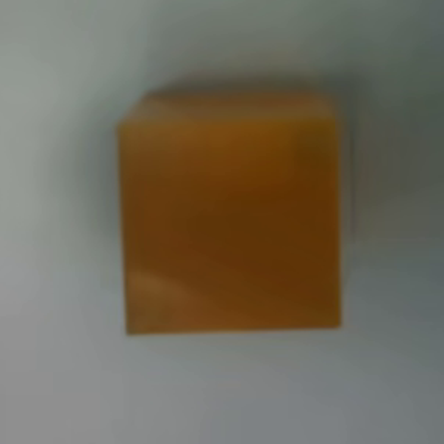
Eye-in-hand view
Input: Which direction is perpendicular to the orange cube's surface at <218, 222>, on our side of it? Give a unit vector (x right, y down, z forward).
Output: [0.00, 0.22, -0.98]
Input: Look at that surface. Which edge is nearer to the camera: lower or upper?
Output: upper
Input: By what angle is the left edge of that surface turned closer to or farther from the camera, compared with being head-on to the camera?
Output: 0°
